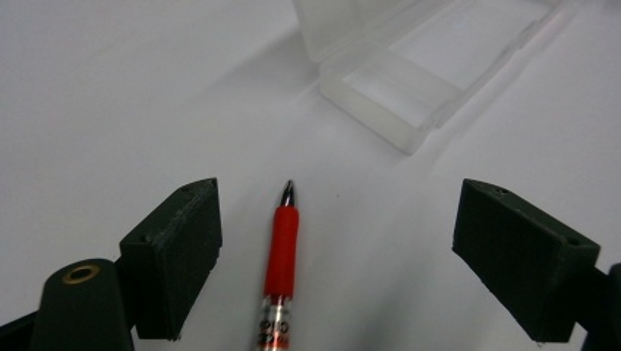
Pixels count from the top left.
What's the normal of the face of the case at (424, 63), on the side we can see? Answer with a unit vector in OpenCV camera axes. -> (-0.01, -0.55, -0.84)
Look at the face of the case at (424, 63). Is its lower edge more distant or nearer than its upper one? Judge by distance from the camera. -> nearer
